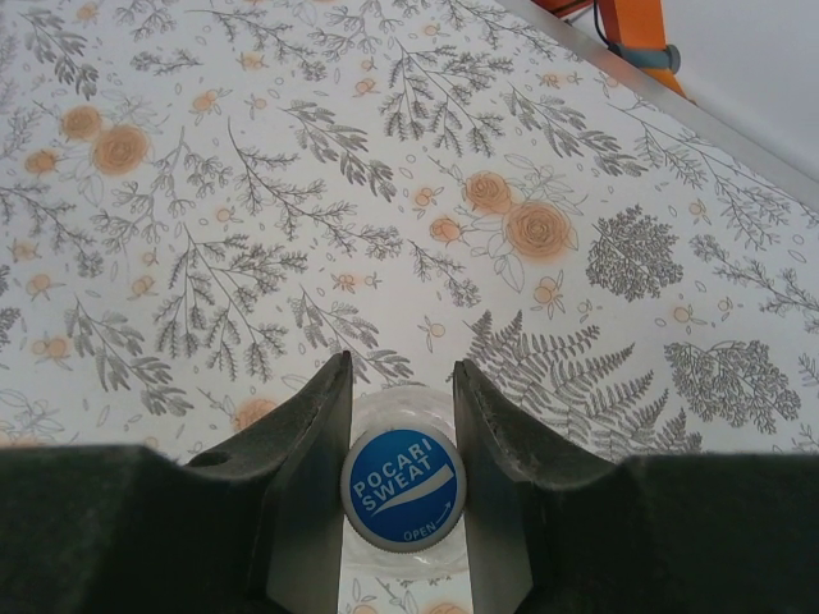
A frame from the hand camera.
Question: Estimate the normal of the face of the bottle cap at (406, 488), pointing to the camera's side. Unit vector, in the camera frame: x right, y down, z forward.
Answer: x=-0.04, y=-0.24, z=-0.97

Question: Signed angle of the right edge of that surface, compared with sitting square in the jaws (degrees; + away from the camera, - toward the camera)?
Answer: -2

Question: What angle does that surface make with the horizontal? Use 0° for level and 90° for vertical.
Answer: 4°

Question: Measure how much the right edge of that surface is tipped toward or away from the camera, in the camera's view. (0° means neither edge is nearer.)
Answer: Toward by 2°

